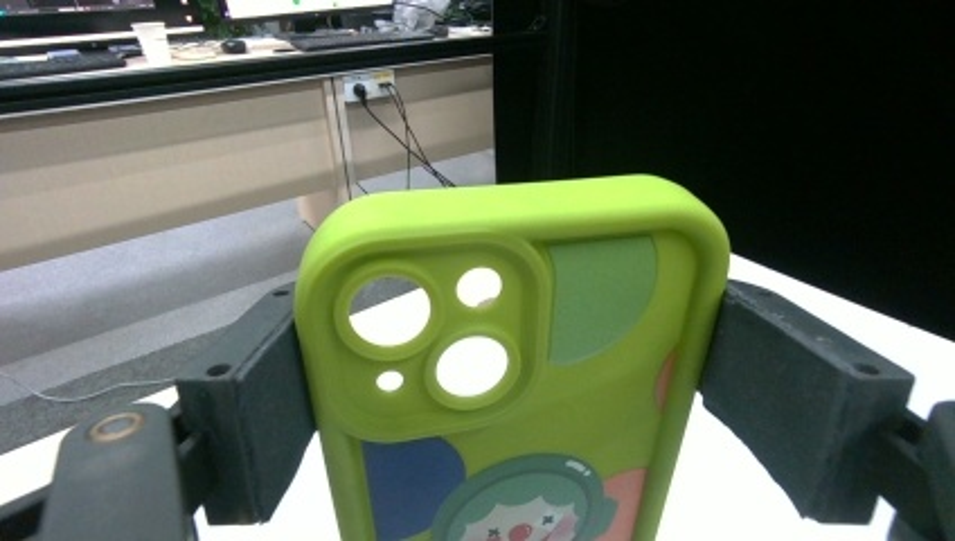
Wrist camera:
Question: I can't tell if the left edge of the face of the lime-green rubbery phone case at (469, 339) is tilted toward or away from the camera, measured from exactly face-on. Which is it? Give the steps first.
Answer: Normal (right, down, forward): (0.18, 0.39, -0.90)
Result: toward

